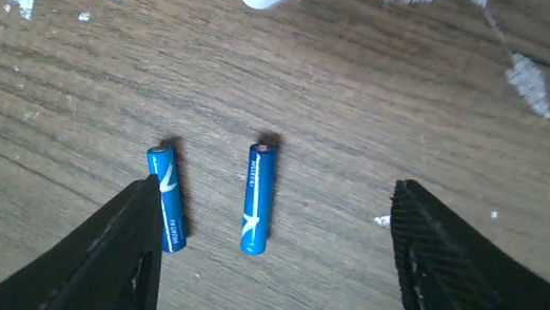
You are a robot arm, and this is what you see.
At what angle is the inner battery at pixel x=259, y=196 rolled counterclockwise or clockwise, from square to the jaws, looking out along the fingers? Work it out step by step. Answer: Ends: upper x=265, y=143; lower x=252, y=255
Axis, lower to upper (right, down, forward): x=0.11, y=-0.91, z=-0.39
Fingers: x=0.04, y=-0.62, z=0.78
Result: 7 degrees clockwise
